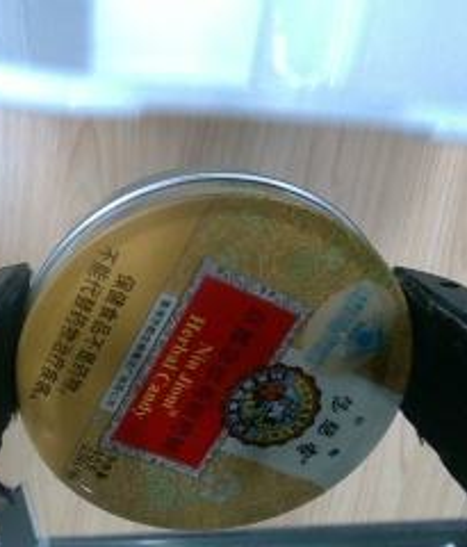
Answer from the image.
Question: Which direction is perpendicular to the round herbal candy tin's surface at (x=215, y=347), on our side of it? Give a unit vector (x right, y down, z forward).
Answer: x=0.18, y=0.33, z=-0.93

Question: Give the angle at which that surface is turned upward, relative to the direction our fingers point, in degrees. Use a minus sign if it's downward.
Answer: -1

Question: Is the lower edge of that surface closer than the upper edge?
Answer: No.

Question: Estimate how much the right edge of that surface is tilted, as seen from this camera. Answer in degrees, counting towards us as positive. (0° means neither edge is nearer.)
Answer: -9

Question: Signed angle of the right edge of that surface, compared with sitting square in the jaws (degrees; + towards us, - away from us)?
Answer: -2

